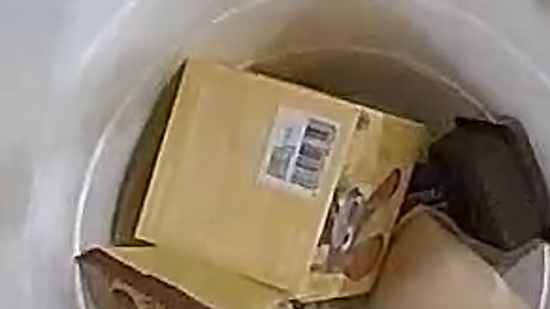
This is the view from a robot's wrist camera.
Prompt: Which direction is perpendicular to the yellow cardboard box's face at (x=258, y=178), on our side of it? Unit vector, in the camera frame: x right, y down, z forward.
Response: [-0.33, -0.13, -0.94]

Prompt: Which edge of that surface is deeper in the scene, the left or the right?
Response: the left edge

